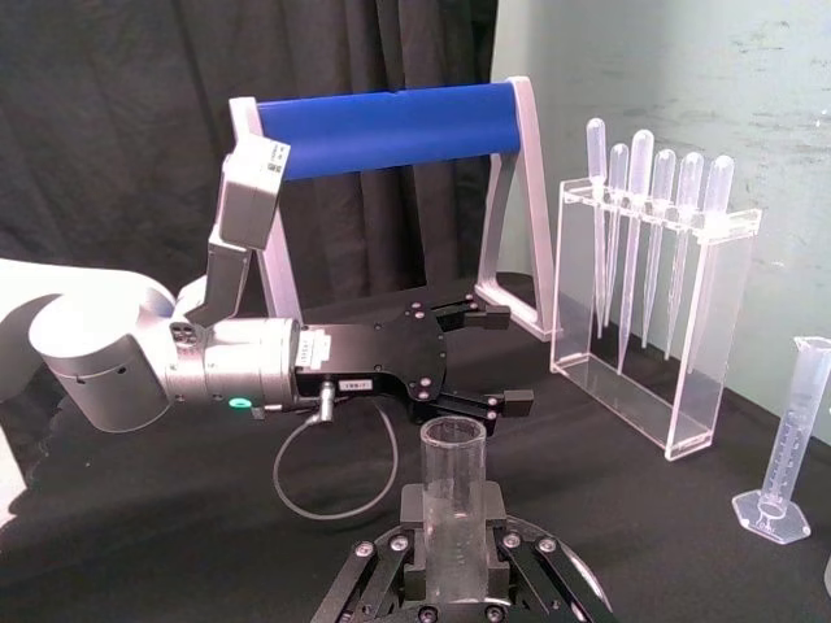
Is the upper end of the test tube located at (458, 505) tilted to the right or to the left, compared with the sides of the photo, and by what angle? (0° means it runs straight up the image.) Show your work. Ends: upper (462, 417); lower (453, 603)
Result: 3 degrees to the right
